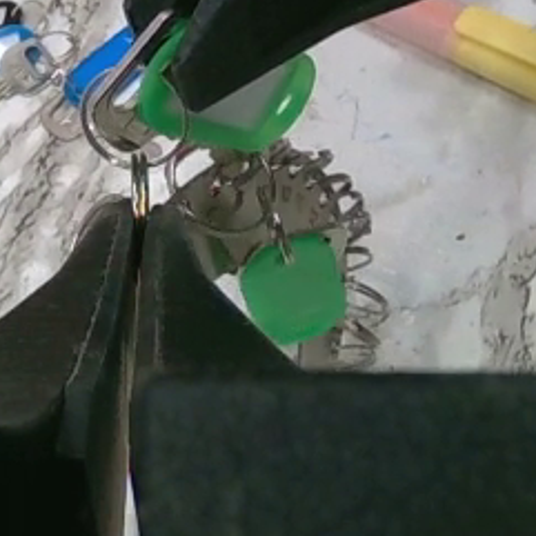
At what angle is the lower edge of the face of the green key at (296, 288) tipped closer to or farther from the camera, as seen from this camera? farther by 10 degrees
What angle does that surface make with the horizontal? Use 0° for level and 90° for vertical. 34 degrees
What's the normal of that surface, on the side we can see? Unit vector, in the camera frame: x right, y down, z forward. (-0.01, 0.15, -0.99)
